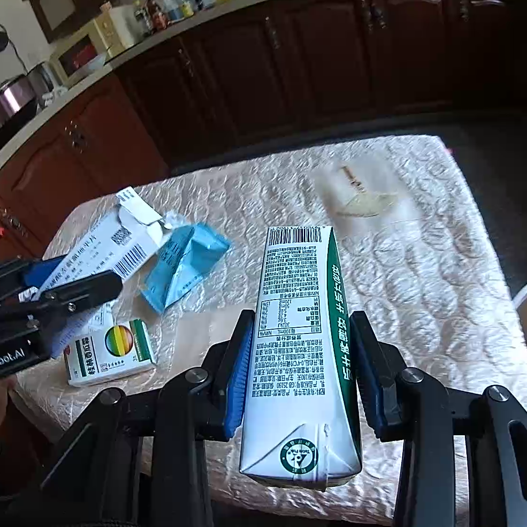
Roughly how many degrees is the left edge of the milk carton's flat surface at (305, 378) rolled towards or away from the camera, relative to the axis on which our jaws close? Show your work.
Normal (right, down, forward): [-0.10, -0.74, -0.66]
Line between the fingertips: [0.99, 0.01, -0.11]
Result: 2 deg away.

